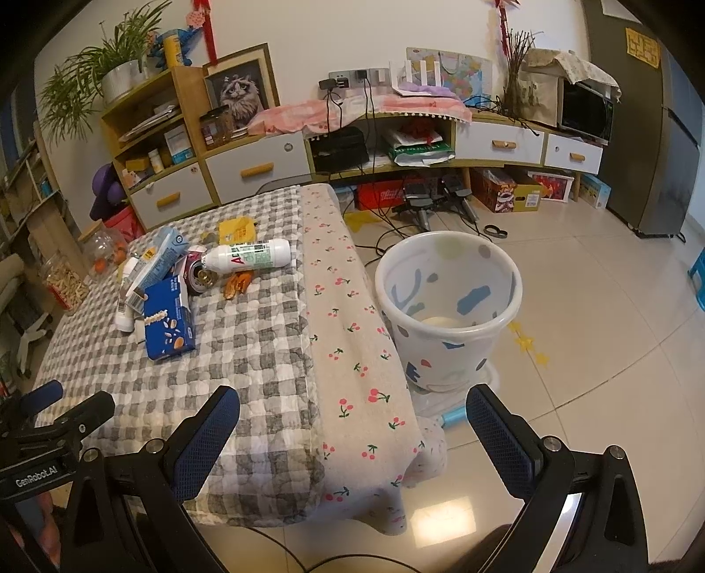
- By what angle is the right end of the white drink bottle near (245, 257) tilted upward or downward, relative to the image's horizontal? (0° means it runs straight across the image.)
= up by 7 degrees
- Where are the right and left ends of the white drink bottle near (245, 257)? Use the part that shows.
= (290, 252) and (201, 263)
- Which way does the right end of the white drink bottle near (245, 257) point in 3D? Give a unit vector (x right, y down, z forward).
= [0.94, -0.10, 0.33]
